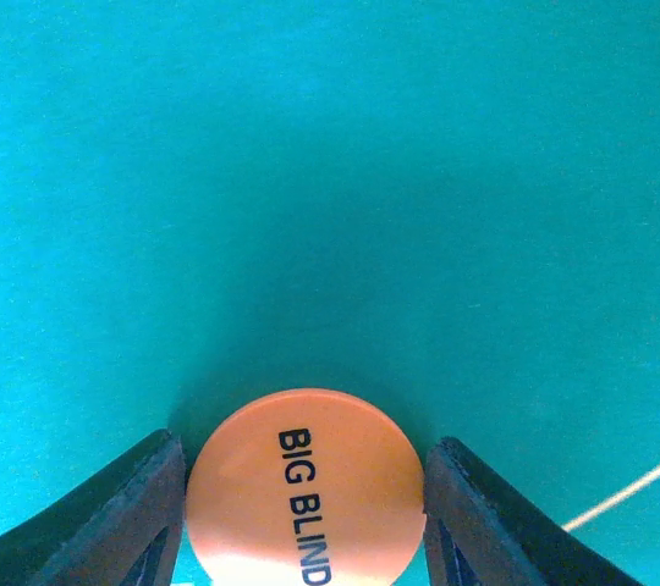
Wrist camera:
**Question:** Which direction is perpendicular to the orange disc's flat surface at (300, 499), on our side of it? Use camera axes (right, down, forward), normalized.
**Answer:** (0.09, 0.08, -0.99)

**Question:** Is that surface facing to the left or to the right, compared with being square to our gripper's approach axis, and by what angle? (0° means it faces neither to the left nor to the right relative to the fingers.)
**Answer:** 4 deg right.

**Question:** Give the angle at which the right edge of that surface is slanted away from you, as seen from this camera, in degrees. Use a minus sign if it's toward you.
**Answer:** 2

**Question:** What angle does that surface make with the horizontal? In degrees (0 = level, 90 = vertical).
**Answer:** 3 deg.

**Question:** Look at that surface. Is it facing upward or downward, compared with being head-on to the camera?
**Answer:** Down.

